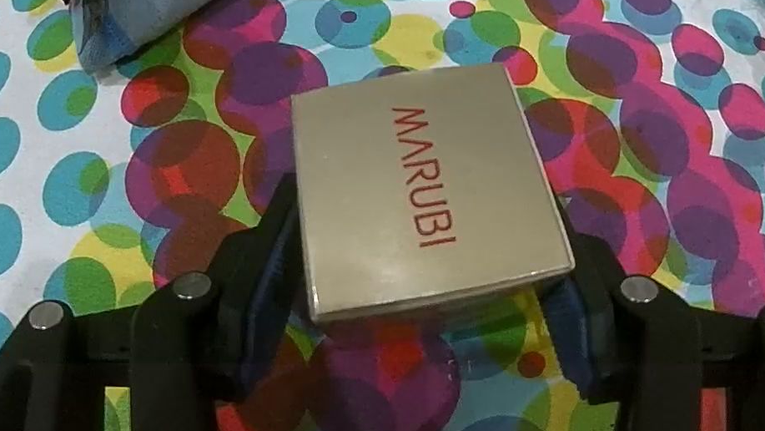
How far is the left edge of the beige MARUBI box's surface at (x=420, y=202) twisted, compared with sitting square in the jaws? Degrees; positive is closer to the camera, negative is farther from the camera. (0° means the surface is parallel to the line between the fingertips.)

-1

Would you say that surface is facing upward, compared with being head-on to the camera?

yes

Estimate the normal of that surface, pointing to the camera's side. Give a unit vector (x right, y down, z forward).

[-0.07, -0.34, -0.94]

